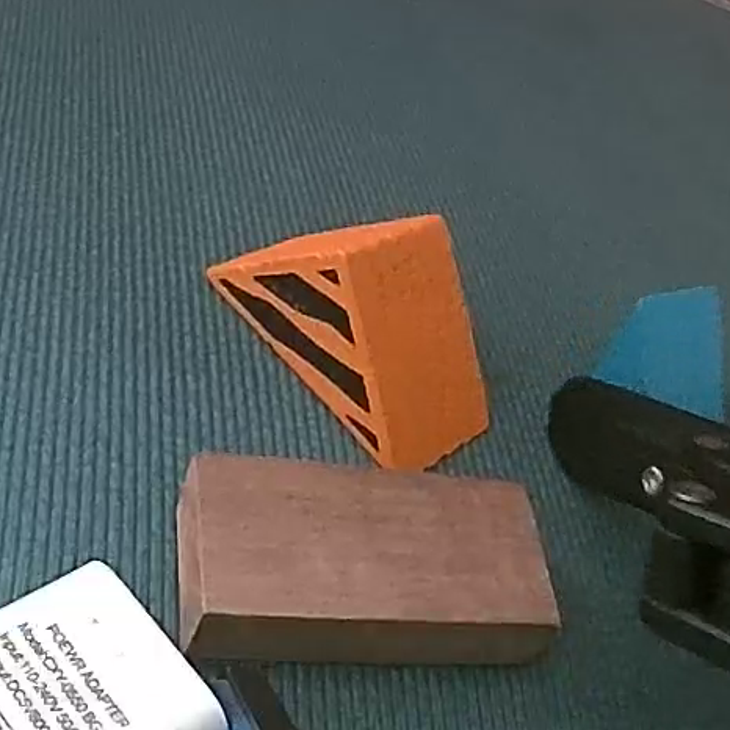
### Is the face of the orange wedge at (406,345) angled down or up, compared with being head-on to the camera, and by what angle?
0 degrees

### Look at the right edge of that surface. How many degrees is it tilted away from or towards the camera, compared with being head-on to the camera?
Away by 46 degrees

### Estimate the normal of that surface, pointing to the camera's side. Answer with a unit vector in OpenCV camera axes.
[0.69, 0.01, -0.72]

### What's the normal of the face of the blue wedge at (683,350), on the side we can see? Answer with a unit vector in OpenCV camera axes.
[0.40, -0.02, -0.91]

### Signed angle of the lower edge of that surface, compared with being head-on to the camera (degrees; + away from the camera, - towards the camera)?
-2

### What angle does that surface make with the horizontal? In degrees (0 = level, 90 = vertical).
42 degrees

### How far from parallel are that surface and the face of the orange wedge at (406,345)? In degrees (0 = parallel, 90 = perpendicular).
20 degrees

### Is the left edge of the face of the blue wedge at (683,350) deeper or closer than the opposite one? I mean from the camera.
Closer

